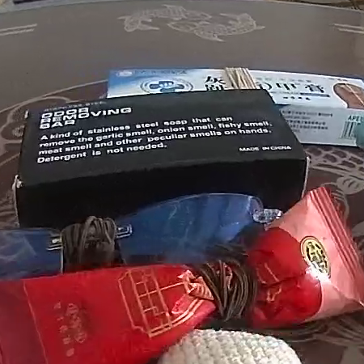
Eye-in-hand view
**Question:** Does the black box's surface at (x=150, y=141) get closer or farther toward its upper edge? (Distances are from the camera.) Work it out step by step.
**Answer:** Normal (right, down, forward): x=0.00, y=-0.80, z=-0.60
Result: Farther.

